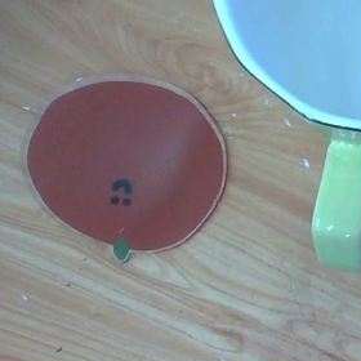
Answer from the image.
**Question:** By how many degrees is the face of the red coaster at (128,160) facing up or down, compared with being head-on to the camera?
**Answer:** Up by 16 degrees

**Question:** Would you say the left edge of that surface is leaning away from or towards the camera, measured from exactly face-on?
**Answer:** Away

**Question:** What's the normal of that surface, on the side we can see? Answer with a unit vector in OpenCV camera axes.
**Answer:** (-0.47, -0.22, -0.85)

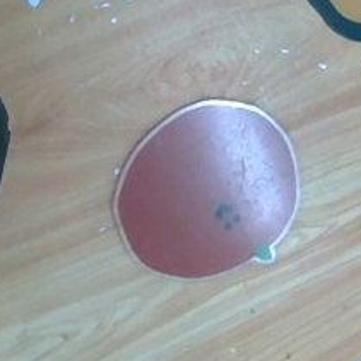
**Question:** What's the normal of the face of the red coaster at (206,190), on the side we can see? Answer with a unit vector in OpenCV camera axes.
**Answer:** (0.24, 0.19, -0.95)

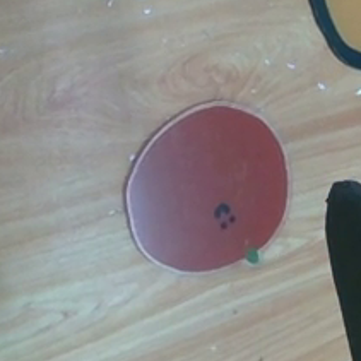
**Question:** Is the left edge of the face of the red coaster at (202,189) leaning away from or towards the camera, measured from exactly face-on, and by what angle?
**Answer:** Towards by 29 degrees

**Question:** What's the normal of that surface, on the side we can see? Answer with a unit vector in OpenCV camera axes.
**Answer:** (0.45, 0.12, -0.88)

